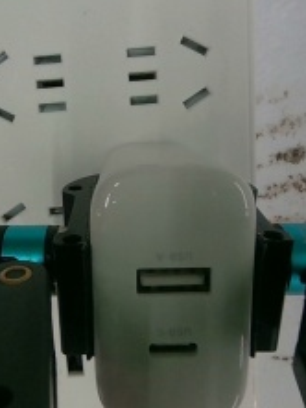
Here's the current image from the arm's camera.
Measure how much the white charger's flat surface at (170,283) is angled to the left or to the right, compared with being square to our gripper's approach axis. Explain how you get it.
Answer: Normal (right, down, forward): x=0.08, y=0.25, z=-0.96
Fingers: x=-0.10, y=-0.35, z=0.93
Result: 1° left
